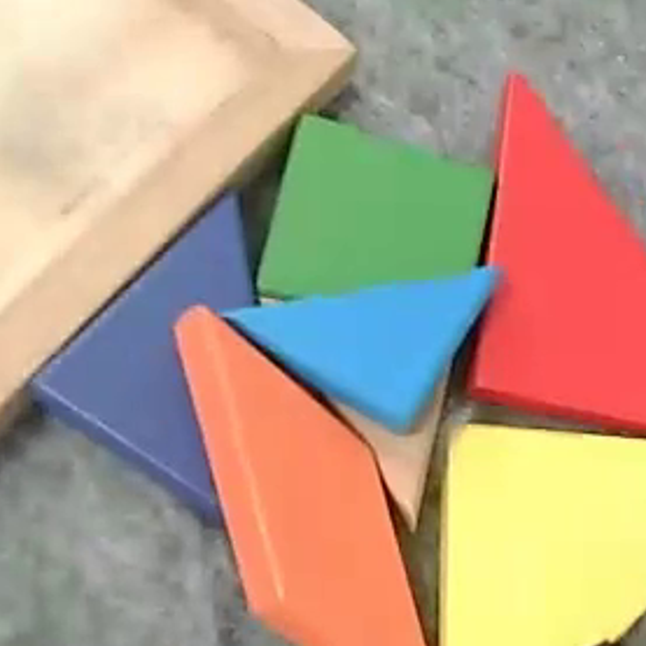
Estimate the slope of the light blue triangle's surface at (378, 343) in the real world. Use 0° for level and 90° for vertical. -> 1°
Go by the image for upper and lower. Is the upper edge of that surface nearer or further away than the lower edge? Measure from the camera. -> further away
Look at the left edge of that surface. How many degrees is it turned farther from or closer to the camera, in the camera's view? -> 5° closer to the camera
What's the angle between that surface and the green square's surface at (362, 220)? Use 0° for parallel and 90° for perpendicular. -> 2°
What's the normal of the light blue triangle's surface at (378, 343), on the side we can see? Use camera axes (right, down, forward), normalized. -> x=0.03, y=-0.34, z=-0.94
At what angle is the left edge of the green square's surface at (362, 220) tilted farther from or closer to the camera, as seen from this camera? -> 7° closer to the camera
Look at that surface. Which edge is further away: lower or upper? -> the upper edge
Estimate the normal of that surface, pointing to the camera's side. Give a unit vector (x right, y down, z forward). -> x=0.07, y=-0.35, z=-0.93
